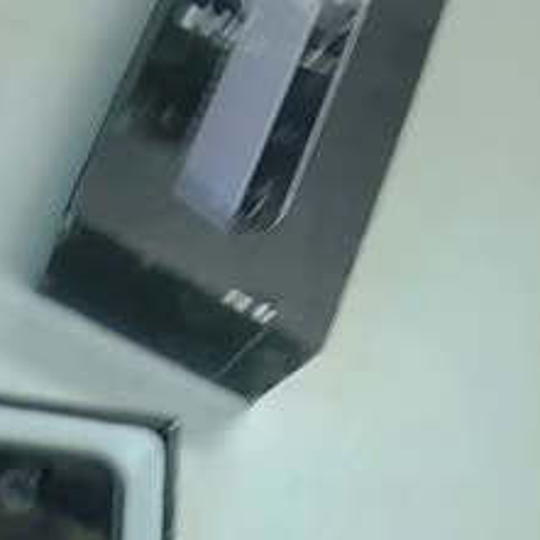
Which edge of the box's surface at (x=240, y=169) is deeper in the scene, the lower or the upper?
the upper edge

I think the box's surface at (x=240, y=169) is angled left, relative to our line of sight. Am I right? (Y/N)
N

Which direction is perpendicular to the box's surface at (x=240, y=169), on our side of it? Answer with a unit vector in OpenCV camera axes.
x=0.44, y=-0.46, z=-0.77

